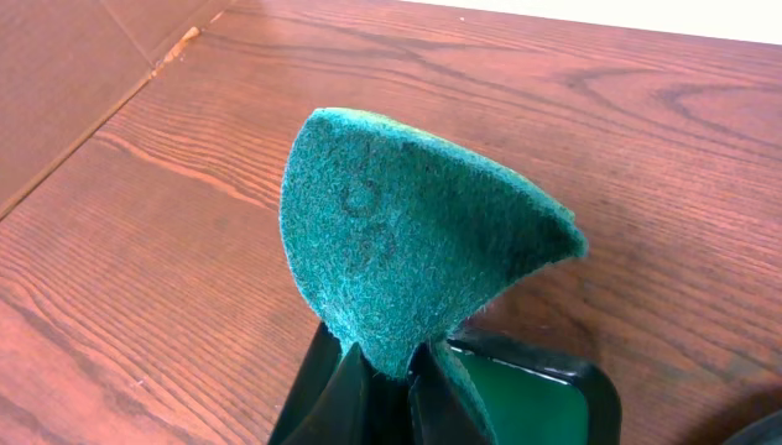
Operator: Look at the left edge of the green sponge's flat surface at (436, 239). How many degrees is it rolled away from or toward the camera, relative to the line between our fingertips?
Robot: 2 deg away from the camera
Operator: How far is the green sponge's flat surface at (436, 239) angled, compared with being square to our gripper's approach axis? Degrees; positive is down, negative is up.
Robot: -27
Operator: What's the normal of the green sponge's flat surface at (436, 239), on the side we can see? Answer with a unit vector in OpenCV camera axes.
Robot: x=-0.04, y=-0.02, z=-1.00
